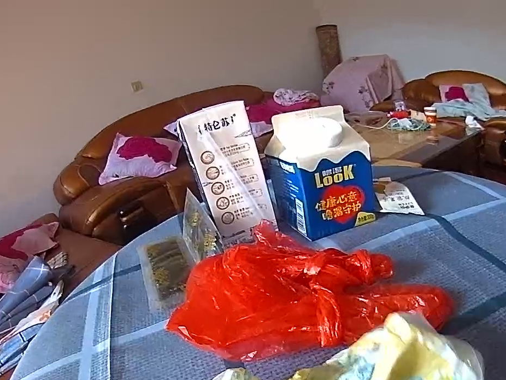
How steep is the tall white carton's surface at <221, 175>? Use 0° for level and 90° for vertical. 87°.
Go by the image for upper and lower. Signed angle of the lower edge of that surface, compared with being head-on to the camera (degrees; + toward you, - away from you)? -8
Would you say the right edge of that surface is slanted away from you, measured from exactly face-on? Yes.
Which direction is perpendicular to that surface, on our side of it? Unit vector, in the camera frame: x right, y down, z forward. [0.25, 0.19, -0.95]
